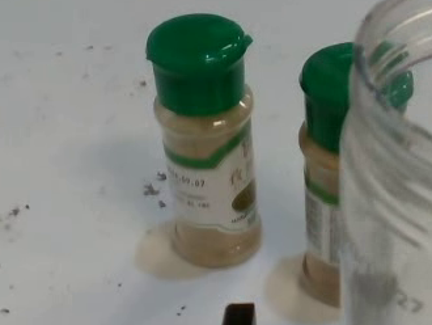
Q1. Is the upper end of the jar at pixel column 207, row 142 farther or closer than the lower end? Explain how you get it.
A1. Ends: upper column 190, row 14; lower column 223, row 266
Axis, lower to upper (right, down, forward): [-0.09, -0.80, -0.60]
Result: closer

